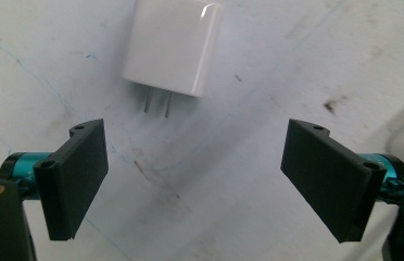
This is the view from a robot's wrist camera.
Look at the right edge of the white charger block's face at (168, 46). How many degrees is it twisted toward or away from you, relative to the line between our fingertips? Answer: 5° toward me
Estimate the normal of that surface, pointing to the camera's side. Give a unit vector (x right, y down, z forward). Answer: (0.03, 0.15, -0.99)
